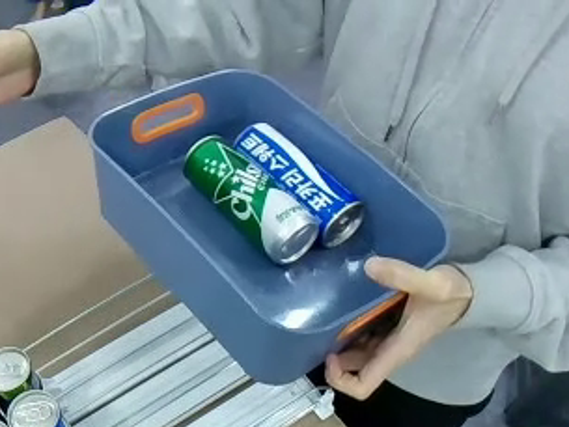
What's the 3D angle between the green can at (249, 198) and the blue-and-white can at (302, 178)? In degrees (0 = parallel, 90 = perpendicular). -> 4°
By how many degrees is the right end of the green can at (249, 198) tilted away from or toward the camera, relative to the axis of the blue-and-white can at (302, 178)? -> toward the camera by 2°
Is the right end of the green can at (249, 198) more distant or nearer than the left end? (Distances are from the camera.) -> nearer
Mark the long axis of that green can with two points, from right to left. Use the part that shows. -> (306, 251) and (191, 147)
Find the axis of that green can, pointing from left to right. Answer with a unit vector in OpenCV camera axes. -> (0.65, 0.60, -0.46)
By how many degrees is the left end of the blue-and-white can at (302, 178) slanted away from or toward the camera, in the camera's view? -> away from the camera by 27°
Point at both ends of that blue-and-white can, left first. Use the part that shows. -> (248, 126) and (355, 232)
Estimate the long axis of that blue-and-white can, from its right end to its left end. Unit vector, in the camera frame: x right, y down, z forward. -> (-0.62, -0.66, 0.43)
